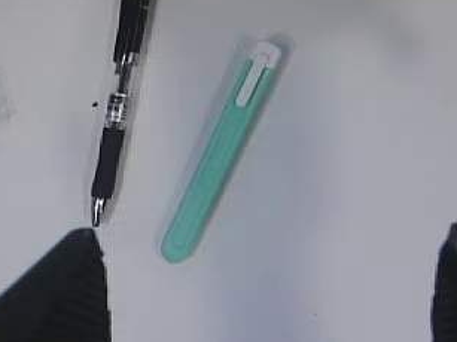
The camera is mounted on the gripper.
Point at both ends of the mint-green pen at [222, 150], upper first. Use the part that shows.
[272, 43] and [171, 262]

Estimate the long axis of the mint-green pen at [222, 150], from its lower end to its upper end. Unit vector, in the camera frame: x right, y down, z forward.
(0.41, -0.90, -0.16)

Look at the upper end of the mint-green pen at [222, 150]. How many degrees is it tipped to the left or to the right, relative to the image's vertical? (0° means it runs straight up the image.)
To the right by 25°

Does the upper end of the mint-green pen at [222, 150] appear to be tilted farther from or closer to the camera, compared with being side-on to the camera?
Closer to the camera

